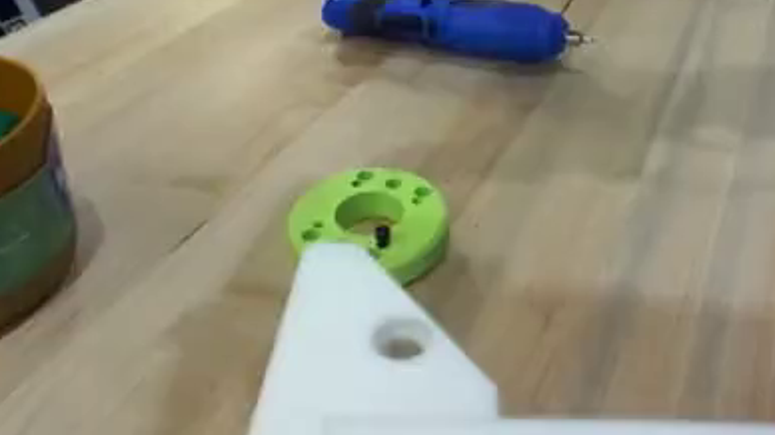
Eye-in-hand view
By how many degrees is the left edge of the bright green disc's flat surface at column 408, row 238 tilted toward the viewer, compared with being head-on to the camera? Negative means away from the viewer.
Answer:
-5
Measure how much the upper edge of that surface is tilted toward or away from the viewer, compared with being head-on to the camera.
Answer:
away by 47°
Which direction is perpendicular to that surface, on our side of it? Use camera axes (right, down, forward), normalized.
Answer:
[-0.08, -0.75, -0.66]
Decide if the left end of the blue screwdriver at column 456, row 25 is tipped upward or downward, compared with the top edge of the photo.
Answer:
up
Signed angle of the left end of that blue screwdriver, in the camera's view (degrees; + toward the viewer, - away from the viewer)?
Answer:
-20
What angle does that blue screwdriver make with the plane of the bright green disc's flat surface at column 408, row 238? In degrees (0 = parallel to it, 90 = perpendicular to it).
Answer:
1°
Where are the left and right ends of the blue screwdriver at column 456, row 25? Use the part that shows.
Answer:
column 322, row 6 and column 587, row 44
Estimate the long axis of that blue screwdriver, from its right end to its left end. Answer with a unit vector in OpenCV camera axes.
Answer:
[-0.91, -0.20, 0.37]
